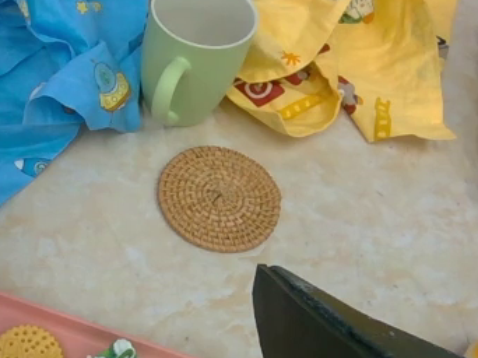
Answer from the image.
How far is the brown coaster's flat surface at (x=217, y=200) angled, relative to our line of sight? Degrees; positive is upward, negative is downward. 34
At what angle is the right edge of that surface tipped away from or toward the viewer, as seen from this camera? 18° away from the viewer
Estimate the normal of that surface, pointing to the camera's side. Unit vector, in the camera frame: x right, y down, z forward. x=0.29, y=-0.56, z=-0.77
